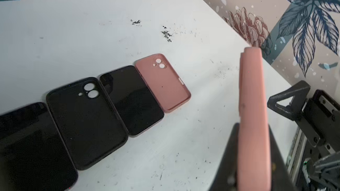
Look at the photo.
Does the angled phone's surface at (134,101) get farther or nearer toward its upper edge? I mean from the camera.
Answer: farther
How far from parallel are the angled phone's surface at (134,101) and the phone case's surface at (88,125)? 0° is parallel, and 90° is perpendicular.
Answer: 3°
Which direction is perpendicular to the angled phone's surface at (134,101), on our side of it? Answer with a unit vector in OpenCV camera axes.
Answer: [0.22, -0.49, -0.84]
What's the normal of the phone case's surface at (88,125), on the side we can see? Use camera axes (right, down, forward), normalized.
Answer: [0.23, -0.53, -0.82]
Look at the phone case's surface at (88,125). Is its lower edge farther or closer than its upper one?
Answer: closer
